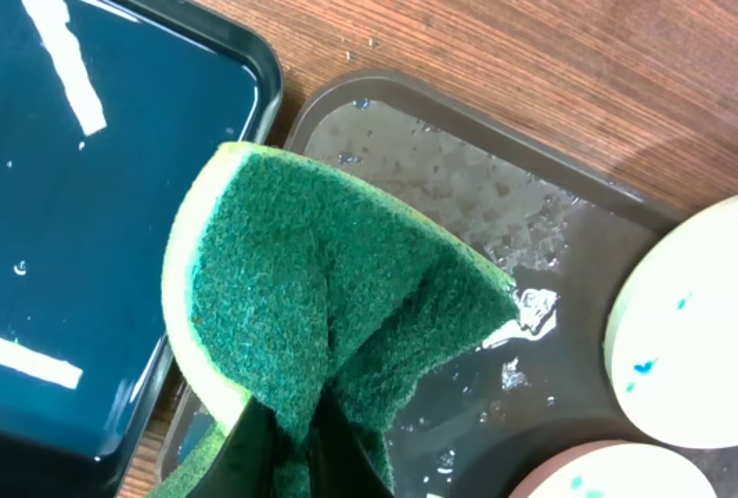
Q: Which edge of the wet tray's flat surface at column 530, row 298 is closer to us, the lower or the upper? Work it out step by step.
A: Normal (right, down, forward): x=0.26, y=0.22, z=-0.94
Result: The upper edge
